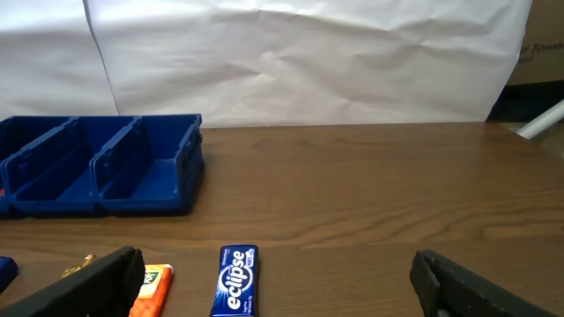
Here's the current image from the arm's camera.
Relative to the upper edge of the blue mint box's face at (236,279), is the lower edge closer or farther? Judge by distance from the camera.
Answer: Closer
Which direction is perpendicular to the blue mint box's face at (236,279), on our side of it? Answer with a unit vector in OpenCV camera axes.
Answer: x=0.02, y=-0.86, z=-0.51
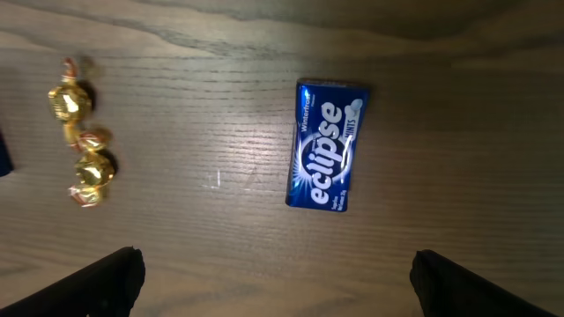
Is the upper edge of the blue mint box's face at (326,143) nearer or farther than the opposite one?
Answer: Nearer
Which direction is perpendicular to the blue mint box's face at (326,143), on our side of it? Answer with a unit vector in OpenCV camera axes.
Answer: x=-0.07, y=0.37, z=-0.93
